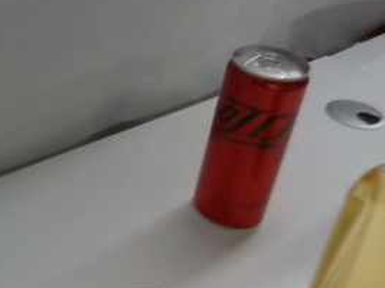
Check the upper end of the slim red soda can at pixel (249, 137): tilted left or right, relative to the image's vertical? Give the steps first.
Ends: upper (276, 47); lower (223, 225)
Result: right
